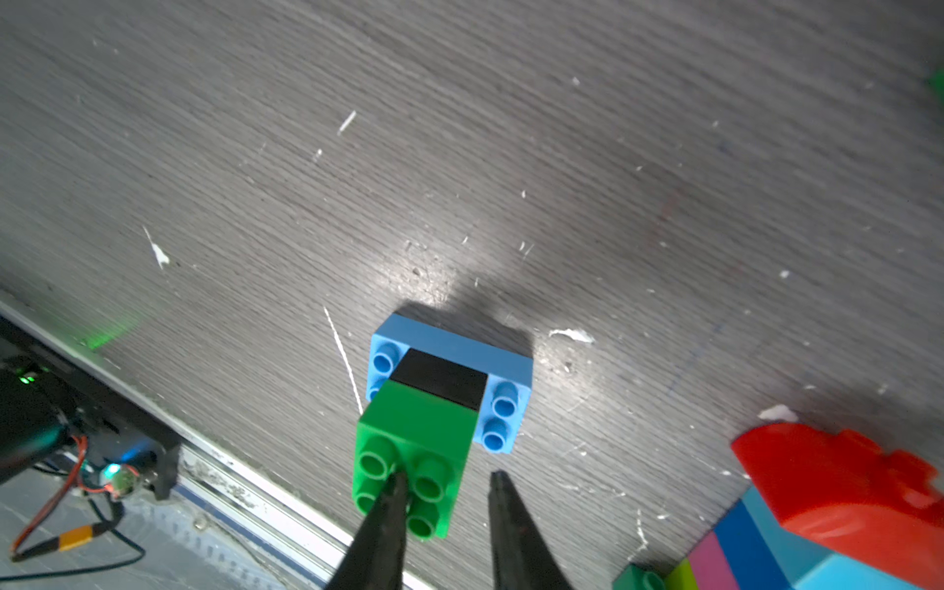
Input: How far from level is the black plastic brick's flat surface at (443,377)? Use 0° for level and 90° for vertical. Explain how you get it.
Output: Normal (right, down, forward): [0.22, -0.87, -0.43]
Up: [-0.21, 0.35, -0.91]
Result: 88°
